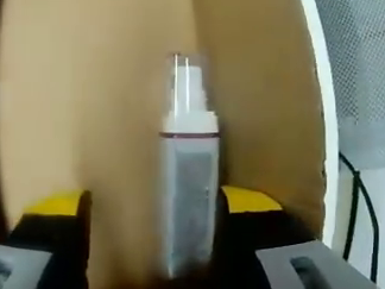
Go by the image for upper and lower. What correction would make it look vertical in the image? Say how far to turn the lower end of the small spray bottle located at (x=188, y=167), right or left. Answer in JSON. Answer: {"turn": "right", "degrees": 1}
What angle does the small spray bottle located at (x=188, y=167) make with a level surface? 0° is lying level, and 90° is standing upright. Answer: 3 deg
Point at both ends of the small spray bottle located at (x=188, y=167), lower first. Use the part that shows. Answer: (x=184, y=278) and (x=186, y=54)
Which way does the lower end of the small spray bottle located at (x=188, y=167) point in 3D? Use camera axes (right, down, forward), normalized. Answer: (0.01, 1.00, 0.00)
